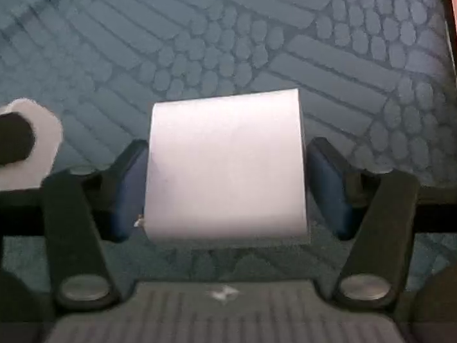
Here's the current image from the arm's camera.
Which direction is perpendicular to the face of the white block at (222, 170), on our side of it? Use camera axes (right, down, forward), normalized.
[-0.14, -0.34, -0.93]
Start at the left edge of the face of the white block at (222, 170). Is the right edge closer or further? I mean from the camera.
closer
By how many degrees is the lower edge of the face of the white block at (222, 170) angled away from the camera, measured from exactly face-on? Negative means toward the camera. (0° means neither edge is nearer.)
-20
